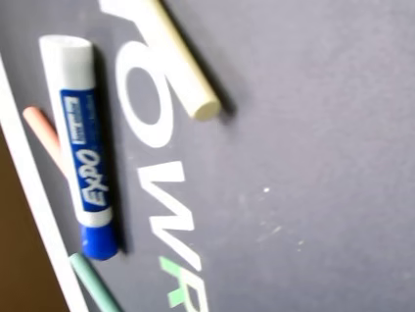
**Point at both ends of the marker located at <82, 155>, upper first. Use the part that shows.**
<64, 35> and <101, 260>

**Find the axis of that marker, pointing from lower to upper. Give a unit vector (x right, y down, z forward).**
[0.08, -0.89, -0.45]

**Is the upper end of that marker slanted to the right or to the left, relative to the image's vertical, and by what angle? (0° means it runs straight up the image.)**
9° left.

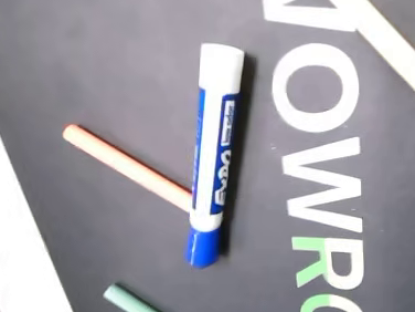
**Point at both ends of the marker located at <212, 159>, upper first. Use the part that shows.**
<224, 45> and <200, 267>

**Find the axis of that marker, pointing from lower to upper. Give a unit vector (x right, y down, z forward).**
[0.10, -0.91, -0.40]

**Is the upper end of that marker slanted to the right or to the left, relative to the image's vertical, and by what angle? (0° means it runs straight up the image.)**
6° right.

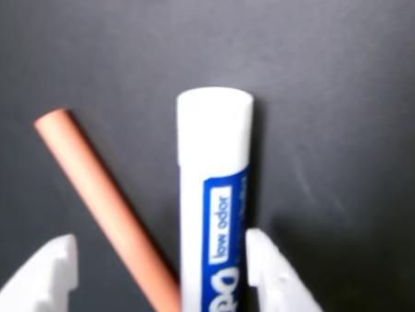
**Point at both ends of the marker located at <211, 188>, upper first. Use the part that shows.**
<210, 87> and <213, 311>

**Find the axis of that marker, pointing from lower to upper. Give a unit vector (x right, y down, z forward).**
[-0.02, -0.91, -0.42]

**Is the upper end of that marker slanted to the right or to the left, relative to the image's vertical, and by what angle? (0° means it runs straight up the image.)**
1° left.

